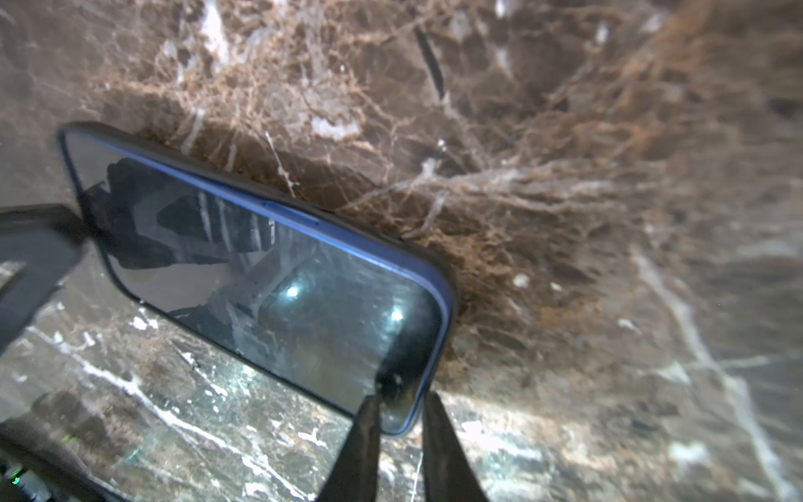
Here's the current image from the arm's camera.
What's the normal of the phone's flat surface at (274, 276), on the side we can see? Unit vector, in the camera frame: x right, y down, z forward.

(-0.32, 0.41, -0.85)

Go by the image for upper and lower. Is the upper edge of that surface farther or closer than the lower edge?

closer

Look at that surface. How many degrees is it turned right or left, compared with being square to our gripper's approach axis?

left by 19°

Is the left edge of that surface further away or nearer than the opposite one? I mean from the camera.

further away

